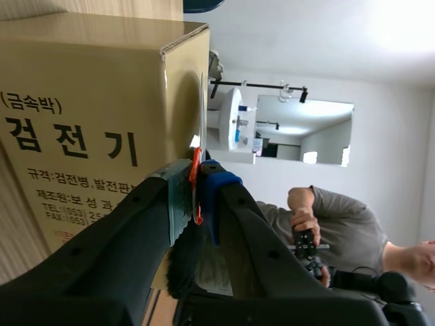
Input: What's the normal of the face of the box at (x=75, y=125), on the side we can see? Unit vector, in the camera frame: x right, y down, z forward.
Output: [-0.17, 0.53, -0.83]
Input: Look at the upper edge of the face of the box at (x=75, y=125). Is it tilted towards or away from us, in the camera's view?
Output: towards
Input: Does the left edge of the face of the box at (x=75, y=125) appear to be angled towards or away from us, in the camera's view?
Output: away
